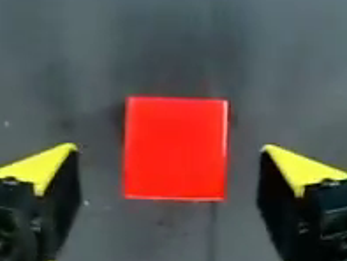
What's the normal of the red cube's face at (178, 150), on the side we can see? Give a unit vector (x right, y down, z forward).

[0.04, 0.04, -1.00]

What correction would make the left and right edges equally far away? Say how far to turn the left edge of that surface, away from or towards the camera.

Turn it away from the camera by 3 degrees

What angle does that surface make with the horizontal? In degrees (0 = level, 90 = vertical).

2 degrees

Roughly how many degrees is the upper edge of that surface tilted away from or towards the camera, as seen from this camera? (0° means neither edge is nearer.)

Towards the camera by 5 degrees

